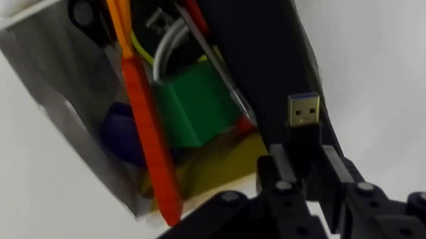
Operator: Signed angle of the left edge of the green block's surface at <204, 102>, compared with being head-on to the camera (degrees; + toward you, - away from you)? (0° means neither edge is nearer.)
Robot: 36
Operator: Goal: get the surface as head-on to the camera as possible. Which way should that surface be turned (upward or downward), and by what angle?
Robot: turn it 6 deg down
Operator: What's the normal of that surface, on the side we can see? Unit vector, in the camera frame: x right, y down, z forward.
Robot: [0.60, -0.04, -0.80]
